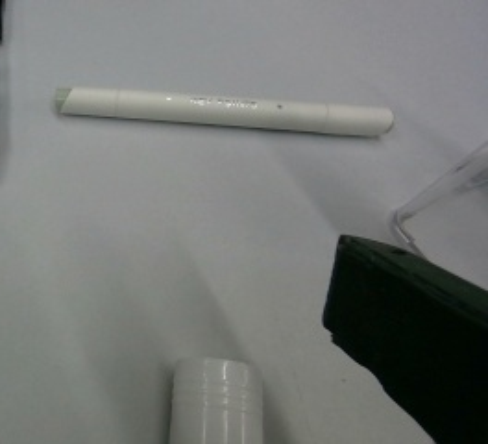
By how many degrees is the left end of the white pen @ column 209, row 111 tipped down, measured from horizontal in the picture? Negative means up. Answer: -4
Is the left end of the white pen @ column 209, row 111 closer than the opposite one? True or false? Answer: true
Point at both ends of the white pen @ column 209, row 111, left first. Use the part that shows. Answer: column 56, row 100 and column 392, row 124
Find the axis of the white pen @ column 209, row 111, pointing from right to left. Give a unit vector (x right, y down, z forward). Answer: [-0.97, -0.10, -0.24]
